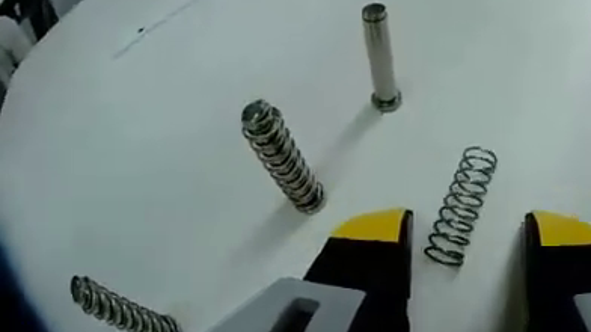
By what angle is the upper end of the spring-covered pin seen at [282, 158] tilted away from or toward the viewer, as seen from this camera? Toward by 50 deg.
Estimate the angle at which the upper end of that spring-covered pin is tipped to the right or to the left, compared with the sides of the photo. Left by 31 deg.
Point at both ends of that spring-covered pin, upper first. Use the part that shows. [251, 102] and [317, 210]
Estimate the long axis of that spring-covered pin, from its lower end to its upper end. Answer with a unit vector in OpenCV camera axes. (-0.34, -0.55, -0.76)
